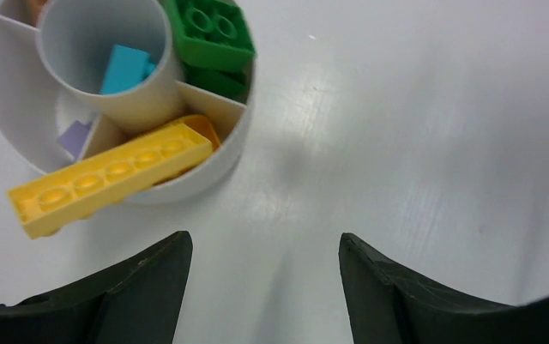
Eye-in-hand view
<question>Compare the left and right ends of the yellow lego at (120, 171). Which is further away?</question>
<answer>right</answer>
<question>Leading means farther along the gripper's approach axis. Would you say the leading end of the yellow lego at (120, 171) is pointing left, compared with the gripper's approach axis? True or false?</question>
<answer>false</answer>
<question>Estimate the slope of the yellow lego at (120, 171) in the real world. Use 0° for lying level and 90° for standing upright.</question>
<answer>23°</answer>
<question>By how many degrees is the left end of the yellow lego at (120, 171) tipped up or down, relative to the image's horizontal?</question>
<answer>down by 25°</answer>
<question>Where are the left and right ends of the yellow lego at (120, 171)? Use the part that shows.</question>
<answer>(17, 219) and (206, 131)</answer>
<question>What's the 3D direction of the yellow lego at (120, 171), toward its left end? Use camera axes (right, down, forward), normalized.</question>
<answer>[-0.71, 0.44, -0.56]</answer>
